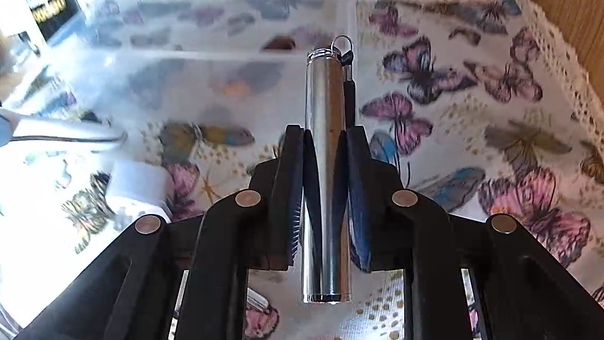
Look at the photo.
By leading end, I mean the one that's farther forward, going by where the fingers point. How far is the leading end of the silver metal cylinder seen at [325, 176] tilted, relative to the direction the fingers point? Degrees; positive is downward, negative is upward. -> -36
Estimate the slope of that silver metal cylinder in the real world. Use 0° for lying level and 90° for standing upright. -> 11 deg
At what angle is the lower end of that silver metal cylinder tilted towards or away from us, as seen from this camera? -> 22 deg towards
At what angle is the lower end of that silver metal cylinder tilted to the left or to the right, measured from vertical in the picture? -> 0 deg
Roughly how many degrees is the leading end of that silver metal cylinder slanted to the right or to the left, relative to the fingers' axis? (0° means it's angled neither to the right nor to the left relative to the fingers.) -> 0 deg
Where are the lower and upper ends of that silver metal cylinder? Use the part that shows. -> [326, 303] and [324, 48]
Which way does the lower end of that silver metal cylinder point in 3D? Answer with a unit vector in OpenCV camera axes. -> [-0.03, 0.94, -0.34]
